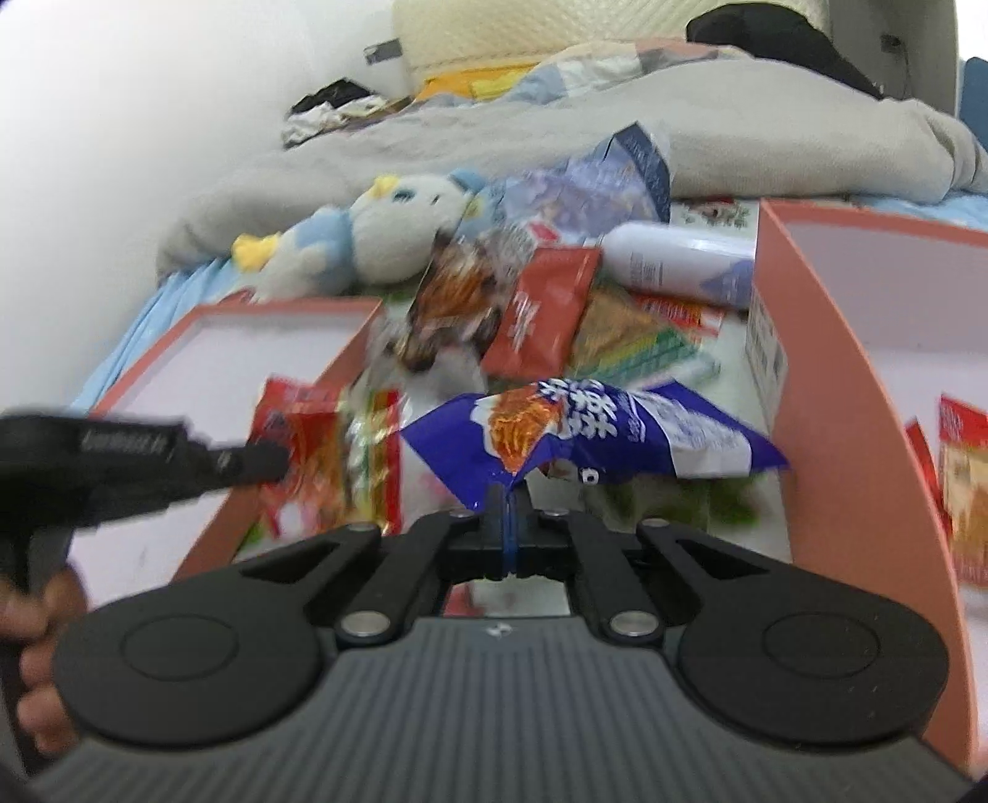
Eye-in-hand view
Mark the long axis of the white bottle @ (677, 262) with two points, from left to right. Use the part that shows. (600, 248) and (753, 278)
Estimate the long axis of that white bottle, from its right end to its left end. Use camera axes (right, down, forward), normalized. (-0.84, -0.28, 0.47)
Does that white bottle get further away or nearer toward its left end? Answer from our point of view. further away
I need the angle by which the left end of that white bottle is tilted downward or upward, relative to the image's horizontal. upward by 11°
